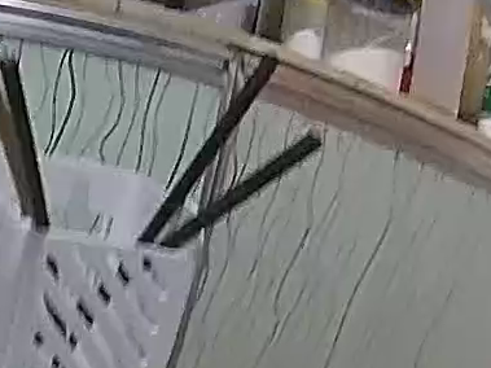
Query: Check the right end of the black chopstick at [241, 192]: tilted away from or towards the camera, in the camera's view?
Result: towards the camera
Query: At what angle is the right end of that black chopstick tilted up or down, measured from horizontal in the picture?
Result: 35 degrees up
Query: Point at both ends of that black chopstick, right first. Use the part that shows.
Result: [321, 136] and [161, 250]
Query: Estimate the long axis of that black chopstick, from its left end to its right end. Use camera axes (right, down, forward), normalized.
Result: (0.79, -0.58, -0.20)
